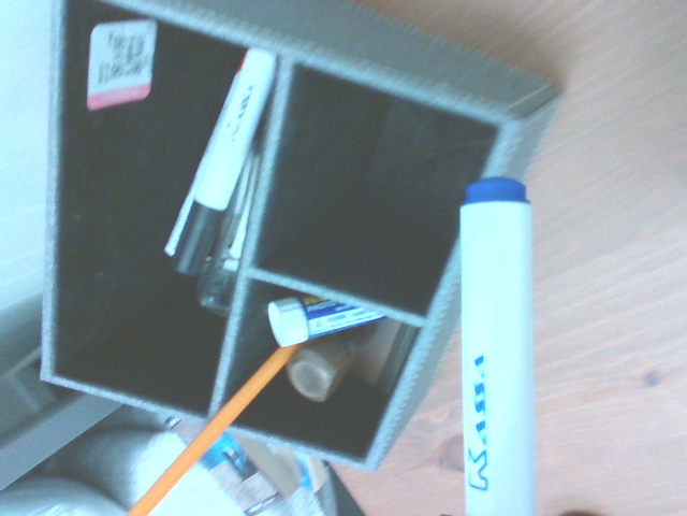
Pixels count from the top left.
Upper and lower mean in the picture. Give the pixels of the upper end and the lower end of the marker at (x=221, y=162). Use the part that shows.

(x=264, y=50) and (x=178, y=271)

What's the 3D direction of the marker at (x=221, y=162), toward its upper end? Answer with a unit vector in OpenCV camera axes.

[0.40, -0.90, -0.19]

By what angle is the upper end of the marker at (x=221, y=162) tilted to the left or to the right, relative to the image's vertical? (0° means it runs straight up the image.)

right by 21 degrees

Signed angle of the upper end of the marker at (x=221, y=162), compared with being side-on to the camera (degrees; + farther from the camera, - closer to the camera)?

-7

